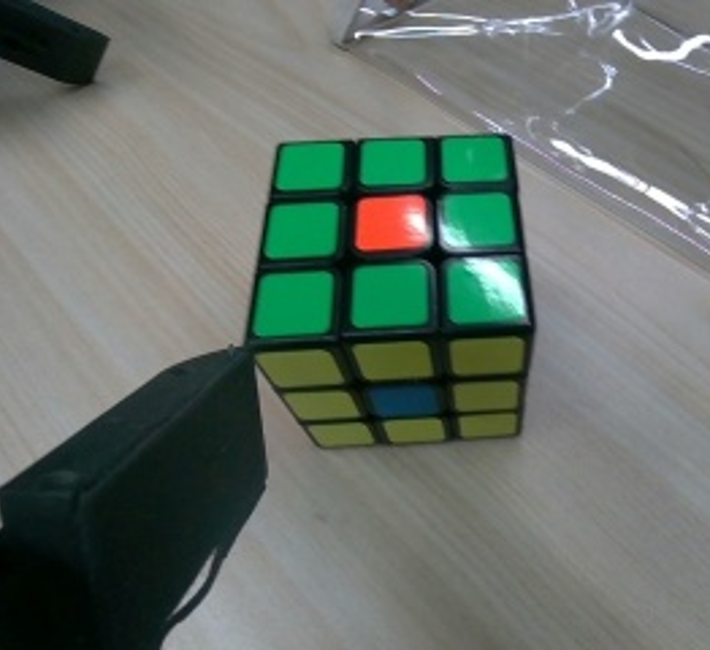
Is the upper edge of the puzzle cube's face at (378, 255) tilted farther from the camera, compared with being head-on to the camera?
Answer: yes
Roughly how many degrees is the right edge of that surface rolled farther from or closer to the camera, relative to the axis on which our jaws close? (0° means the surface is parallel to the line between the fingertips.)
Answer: closer to the camera by 1°
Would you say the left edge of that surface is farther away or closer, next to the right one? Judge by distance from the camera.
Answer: farther away
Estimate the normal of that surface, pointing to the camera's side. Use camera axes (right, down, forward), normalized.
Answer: [-0.21, -0.51, -0.83]
